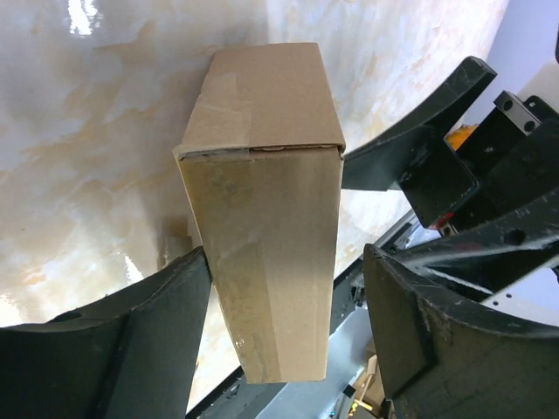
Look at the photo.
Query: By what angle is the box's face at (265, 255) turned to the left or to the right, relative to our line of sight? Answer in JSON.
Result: {"direction": "right", "degrees": 2}
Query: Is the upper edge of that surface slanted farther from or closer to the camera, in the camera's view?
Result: closer
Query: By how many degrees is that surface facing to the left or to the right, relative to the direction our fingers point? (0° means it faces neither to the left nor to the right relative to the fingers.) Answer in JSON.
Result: {"direction": "right", "degrees": 4}
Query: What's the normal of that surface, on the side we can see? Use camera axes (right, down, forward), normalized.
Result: (0.05, 0.65, -0.76)
